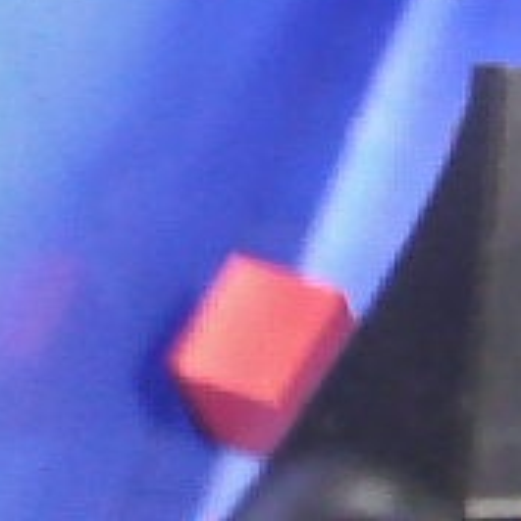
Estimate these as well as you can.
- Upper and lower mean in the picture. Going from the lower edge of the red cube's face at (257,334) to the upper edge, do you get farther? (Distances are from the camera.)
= yes
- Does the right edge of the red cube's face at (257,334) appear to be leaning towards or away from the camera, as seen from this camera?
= towards
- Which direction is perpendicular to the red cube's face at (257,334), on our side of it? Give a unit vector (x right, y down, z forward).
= [-0.21, -0.52, -0.82]
